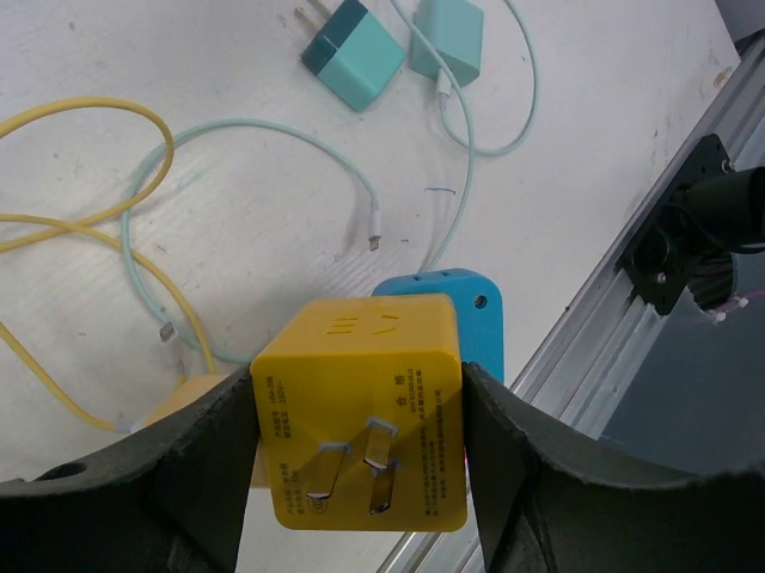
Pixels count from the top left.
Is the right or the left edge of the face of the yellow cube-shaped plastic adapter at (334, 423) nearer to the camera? The right edge.
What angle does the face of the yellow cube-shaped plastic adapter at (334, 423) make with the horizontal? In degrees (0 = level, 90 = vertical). 38 degrees.
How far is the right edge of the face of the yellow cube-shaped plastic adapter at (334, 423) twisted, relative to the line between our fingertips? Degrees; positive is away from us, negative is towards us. -7
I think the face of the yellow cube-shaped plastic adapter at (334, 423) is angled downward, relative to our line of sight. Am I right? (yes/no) Yes.
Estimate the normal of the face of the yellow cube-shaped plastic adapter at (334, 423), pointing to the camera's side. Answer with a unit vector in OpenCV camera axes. [-0.12, 0.17, -0.98]
